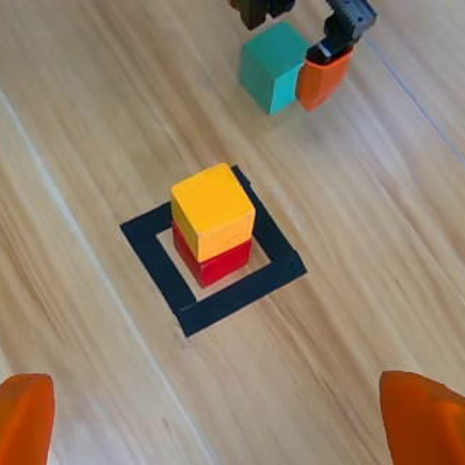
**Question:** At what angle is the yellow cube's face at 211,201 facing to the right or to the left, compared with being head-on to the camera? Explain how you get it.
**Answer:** Normal (right, down, forward): x=0.00, y=-0.40, z=-0.92
Result: left by 2 degrees

